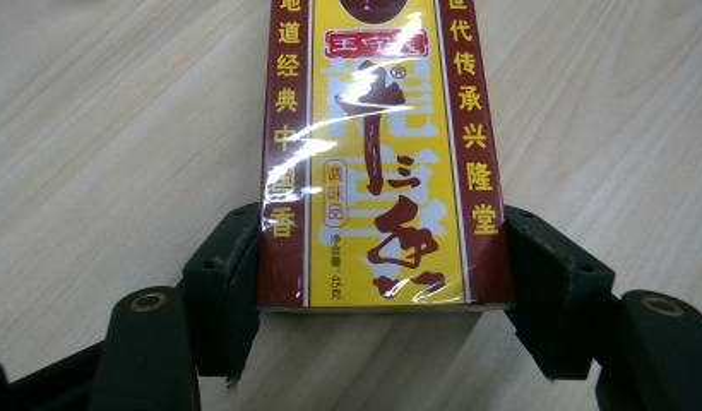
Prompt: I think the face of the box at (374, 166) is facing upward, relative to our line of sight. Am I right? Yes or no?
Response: Yes

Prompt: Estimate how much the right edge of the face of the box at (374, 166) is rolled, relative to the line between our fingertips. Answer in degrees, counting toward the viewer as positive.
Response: 1

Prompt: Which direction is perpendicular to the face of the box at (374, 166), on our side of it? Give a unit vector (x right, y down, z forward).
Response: (0.00, -0.27, -0.96)

